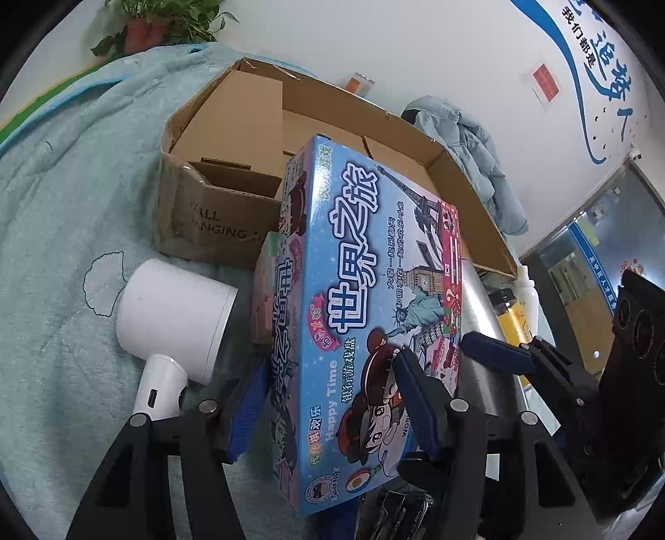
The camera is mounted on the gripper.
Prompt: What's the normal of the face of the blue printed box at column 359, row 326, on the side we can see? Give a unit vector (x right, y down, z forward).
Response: [0.55, -0.15, -0.82]

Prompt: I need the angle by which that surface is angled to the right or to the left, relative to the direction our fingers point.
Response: 34° right.

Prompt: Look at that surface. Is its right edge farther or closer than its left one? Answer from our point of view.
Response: Farther.

